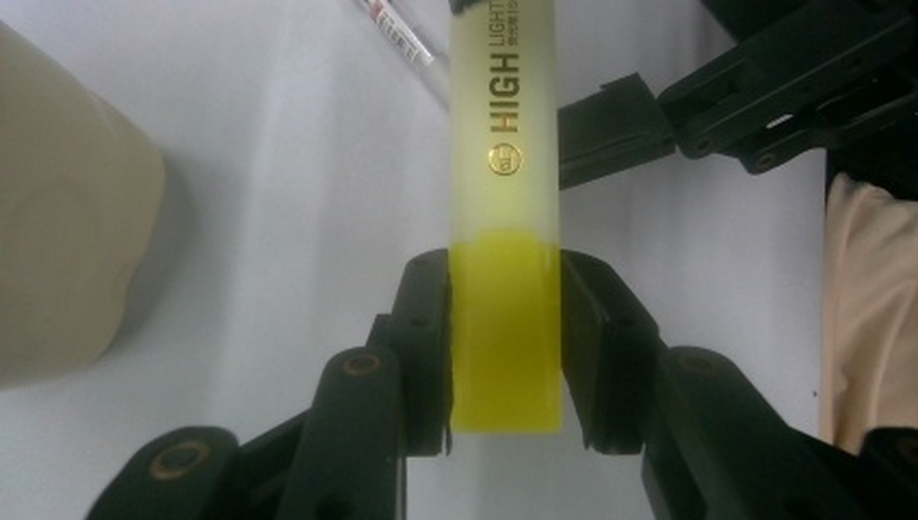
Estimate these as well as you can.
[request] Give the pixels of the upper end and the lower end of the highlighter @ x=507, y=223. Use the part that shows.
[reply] x=497, y=0 and x=516, y=432
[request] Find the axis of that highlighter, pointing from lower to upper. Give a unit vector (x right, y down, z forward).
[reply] x=-0.03, y=-0.99, z=0.10
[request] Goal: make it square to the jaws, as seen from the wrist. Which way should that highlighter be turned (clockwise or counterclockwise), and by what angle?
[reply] turn it clockwise by 2°
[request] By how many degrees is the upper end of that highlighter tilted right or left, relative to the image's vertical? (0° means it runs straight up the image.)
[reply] left by 3°
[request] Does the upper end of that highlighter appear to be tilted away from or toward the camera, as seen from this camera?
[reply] away
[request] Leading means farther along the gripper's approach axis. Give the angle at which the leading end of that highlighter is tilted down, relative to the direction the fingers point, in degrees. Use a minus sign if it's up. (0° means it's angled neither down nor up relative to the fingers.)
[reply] -66
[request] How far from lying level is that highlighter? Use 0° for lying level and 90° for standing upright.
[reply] 3°
